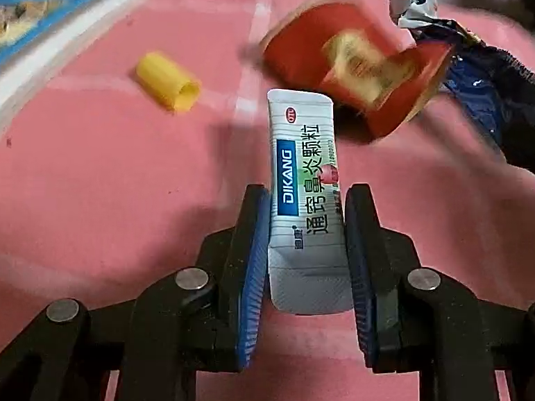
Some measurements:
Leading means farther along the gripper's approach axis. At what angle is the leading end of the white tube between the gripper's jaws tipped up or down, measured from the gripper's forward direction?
31 degrees up
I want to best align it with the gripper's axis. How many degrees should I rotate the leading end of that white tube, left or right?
turn it 2 degrees right
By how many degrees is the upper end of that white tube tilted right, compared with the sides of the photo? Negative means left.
-2
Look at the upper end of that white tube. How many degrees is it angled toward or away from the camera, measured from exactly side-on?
30 degrees away
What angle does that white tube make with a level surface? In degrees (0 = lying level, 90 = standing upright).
8 degrees
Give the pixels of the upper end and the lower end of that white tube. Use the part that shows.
(x=301, y=88) and (x=310, y=314)
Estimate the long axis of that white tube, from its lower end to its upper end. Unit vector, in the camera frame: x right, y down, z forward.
x=0.01, y=-0.88, z=0.48
